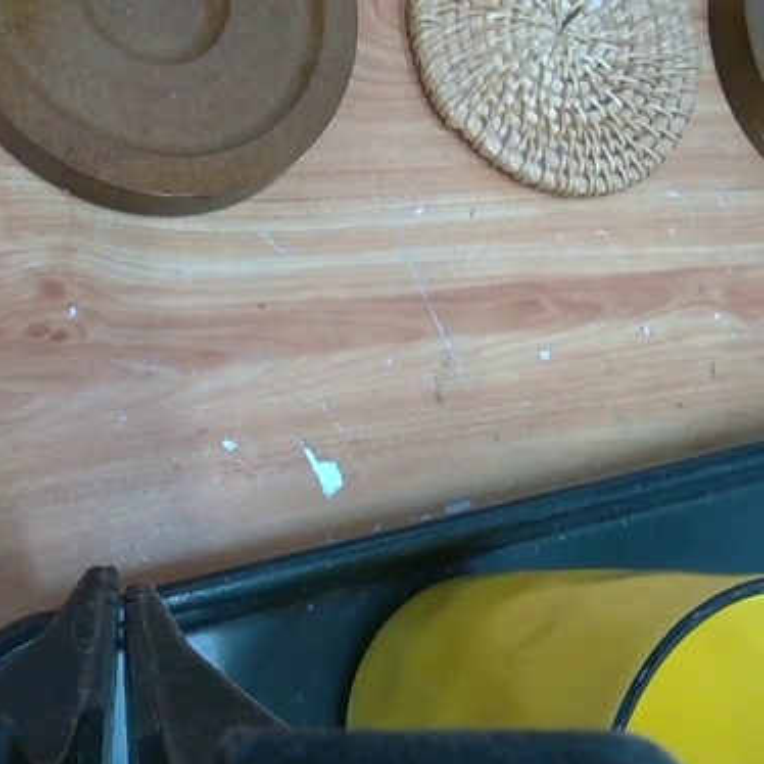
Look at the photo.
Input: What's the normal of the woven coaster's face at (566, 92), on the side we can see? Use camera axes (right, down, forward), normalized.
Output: [0.52, -0.19, -0.83]
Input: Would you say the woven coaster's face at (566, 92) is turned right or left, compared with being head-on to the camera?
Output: Right
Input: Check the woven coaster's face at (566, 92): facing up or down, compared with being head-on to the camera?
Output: Up
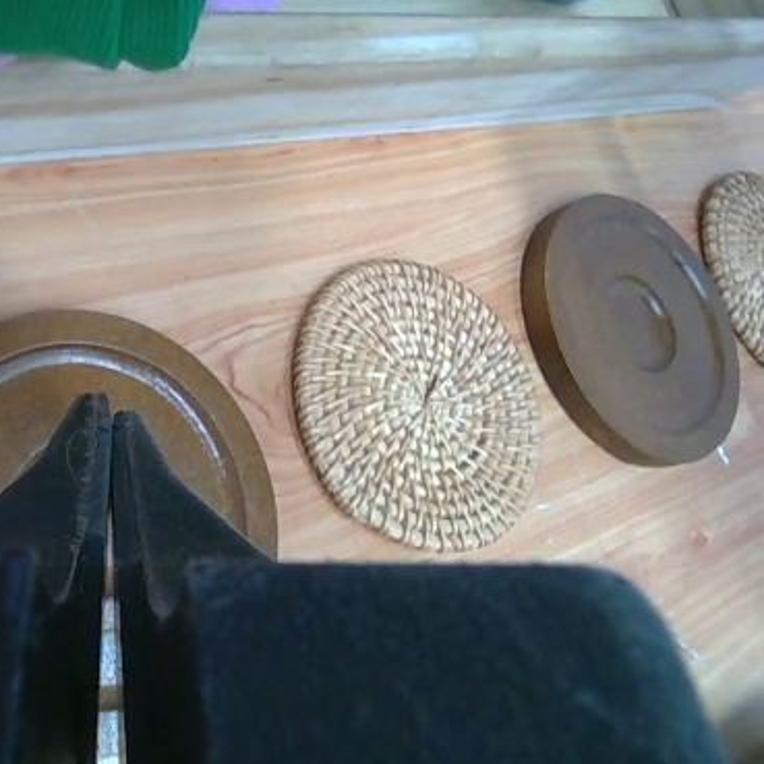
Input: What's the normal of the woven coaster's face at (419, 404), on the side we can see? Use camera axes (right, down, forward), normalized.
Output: [0.63, -0.23, -0.74]
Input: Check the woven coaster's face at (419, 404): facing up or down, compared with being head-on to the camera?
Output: Up
